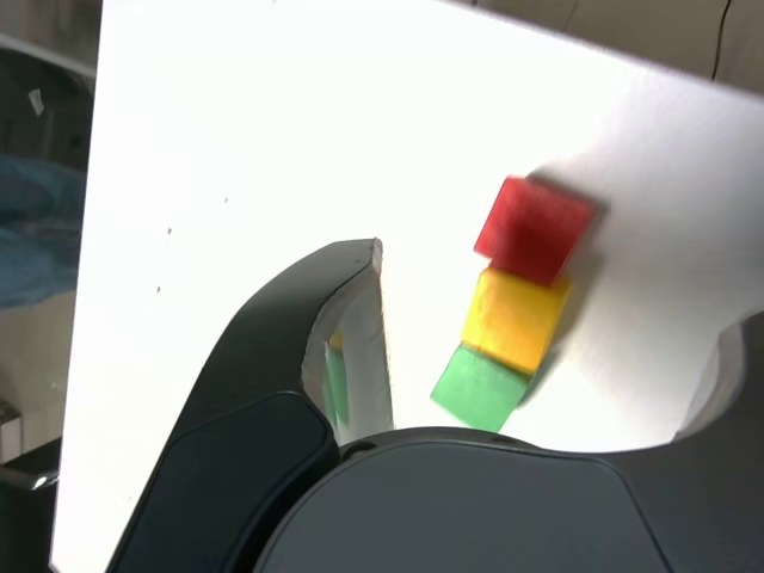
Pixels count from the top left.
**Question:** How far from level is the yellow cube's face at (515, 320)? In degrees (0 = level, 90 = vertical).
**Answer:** 4 degrees

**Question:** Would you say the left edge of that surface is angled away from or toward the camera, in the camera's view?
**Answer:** Away

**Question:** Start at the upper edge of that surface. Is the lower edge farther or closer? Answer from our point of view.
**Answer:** Farther

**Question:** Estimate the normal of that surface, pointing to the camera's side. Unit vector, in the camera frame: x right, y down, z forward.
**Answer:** x=-0.42, y=0.20, z=-0.88

